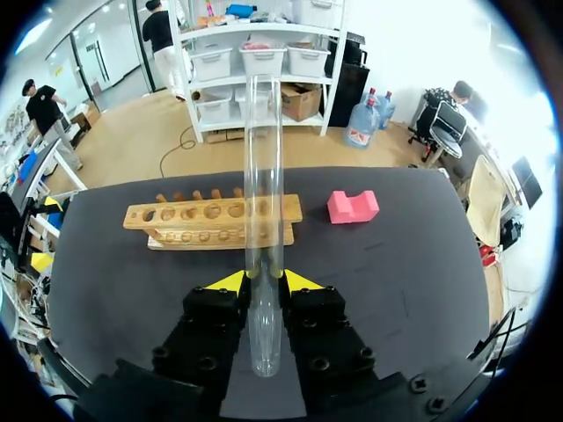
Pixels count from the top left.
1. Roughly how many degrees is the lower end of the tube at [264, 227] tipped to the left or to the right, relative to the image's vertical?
0°.
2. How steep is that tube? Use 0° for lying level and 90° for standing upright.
28°.
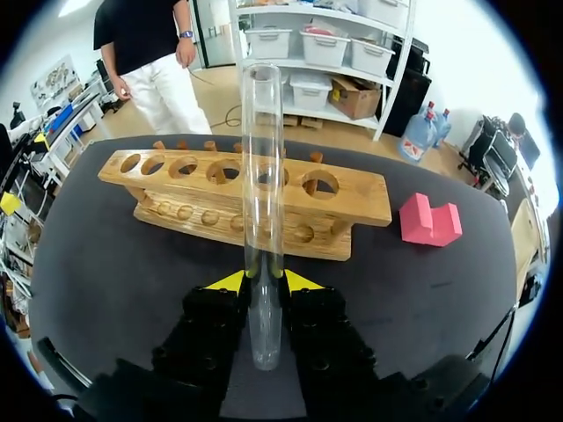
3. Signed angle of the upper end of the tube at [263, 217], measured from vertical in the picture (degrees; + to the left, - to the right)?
0
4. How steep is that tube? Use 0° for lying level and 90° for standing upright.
35°.
